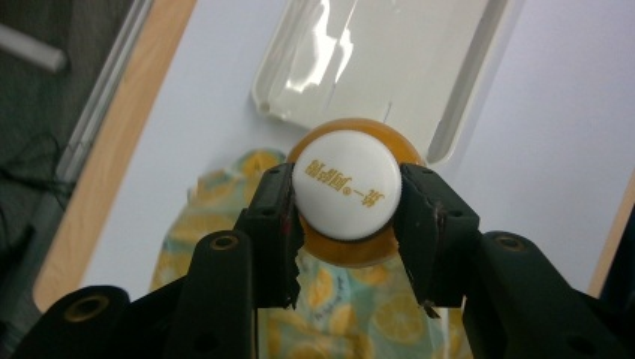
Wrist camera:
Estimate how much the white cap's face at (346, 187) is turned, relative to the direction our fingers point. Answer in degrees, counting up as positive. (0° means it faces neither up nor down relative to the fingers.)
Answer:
22
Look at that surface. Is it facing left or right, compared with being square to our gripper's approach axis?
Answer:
Left.
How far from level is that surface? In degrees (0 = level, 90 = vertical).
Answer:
0 degrees.
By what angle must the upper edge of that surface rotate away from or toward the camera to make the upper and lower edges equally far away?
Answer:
Turn it 3 degrees toward the camera.
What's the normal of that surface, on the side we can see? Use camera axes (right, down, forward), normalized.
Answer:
x=-0.16, y=-0.07, z=-0.98
